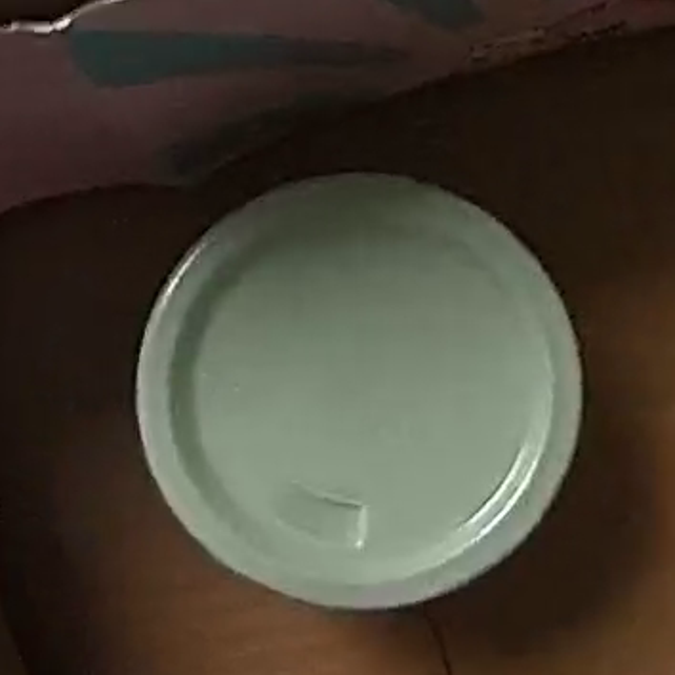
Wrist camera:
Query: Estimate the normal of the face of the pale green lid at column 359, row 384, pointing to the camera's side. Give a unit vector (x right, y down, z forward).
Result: (0.01, 0.00, -1.00)
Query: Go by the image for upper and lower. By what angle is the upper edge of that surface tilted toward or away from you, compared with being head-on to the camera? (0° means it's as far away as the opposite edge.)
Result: toward by 2°
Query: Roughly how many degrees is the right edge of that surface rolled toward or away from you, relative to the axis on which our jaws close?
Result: away by 2°
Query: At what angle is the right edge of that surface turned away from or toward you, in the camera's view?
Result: away by 1°
